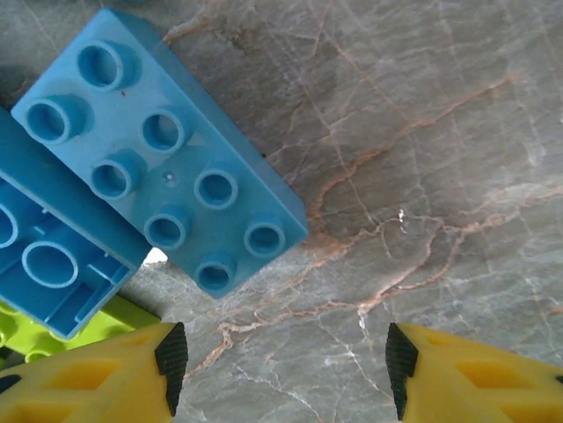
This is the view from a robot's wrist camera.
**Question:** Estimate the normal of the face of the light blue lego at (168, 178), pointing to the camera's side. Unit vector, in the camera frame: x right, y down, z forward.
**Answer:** [0.02, 0.38, -0.92]

